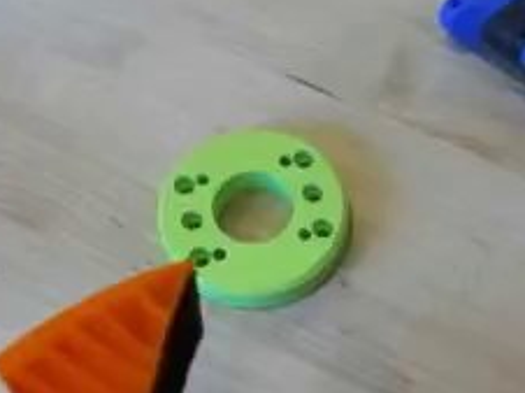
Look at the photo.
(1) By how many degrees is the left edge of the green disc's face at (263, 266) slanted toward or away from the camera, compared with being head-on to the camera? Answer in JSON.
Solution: {"direction": "away", "degrees": 5}
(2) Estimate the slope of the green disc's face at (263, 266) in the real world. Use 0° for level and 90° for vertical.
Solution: 0°
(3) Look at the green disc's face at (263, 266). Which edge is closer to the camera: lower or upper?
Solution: the lower edge
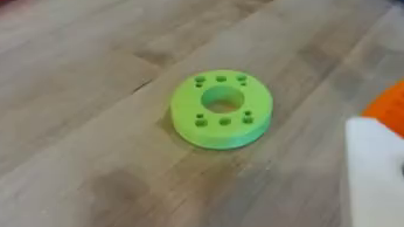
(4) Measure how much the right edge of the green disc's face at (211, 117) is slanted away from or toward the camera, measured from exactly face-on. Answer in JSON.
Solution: {"direction": "toward", "degrees": 1}
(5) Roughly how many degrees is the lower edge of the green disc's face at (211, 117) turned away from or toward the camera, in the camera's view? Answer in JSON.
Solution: {"direction": "toward", "degrees": 45}
